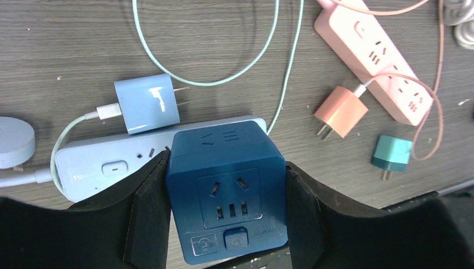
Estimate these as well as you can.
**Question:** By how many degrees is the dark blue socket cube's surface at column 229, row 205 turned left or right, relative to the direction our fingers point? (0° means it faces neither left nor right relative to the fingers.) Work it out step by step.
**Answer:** Normal (right, down, forward): (0.16, 0.20, -0.97)
Fingers: (0.00, -0.76, 0.65)
Result: 11 degrees right

